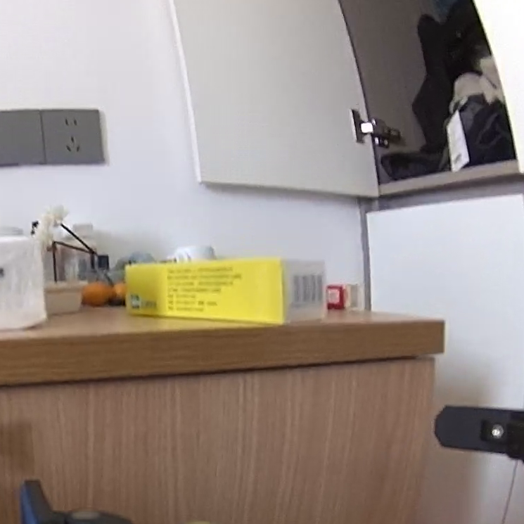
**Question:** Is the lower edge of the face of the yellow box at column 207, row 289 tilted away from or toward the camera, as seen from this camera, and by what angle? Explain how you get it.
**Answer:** Normal (right, down, forward): [-0.62, -0.05, -0.78]
Result: 1° toward.

